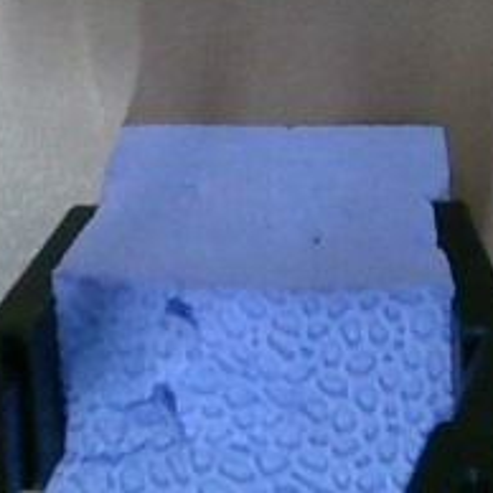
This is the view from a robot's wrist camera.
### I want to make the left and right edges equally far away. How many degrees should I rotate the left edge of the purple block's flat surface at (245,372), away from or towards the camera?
turn it towards the camera by 6 degrees

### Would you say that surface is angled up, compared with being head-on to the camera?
no

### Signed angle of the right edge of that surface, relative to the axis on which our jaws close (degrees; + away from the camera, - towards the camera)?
-2

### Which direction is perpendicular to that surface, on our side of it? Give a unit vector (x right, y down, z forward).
(-0.11, 0.28, -0.95)

